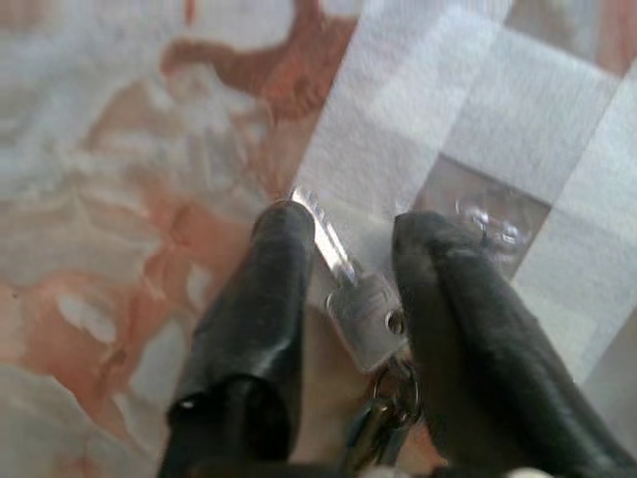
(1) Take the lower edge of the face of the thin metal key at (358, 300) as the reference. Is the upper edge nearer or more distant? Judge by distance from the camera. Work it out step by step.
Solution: Normal (right, down, forward): (-0.22, 0.16, -0.96)
Result: Nearer
